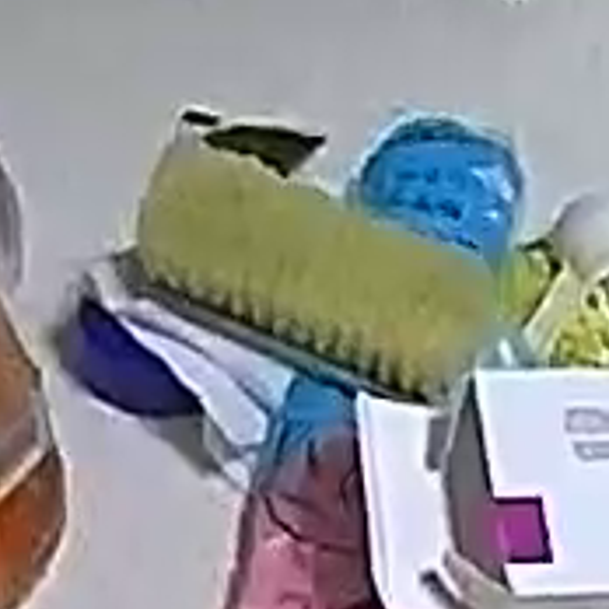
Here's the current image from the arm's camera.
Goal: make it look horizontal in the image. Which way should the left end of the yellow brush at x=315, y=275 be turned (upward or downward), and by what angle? turn it 23° down
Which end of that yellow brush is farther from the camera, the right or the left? left
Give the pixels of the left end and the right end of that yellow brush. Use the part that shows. x=139, y=202 and x=491, y=348
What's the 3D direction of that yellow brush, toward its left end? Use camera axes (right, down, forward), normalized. x=-0.89, y=-0.37, z=0.26
